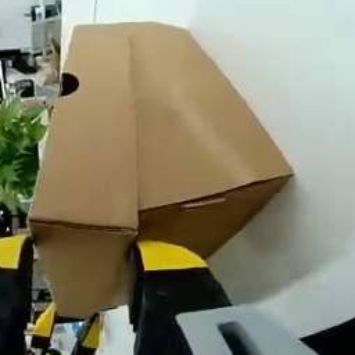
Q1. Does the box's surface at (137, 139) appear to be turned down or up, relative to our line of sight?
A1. up

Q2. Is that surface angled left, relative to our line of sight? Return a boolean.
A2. false

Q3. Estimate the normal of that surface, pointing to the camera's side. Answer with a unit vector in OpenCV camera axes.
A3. x=0.31, y=-0.58, z=-0.75

